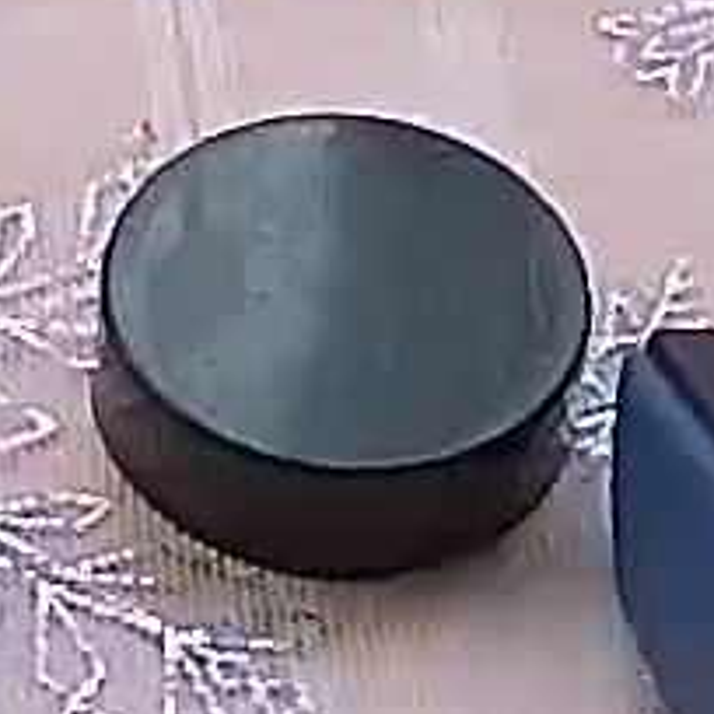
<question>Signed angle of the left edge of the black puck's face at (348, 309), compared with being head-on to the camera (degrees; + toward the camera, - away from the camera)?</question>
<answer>5</answer>
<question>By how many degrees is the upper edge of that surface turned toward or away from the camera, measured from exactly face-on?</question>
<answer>41° away</answer>
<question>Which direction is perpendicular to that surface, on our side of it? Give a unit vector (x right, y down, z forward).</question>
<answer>(0.06, -0.64, -0.76)</answer>
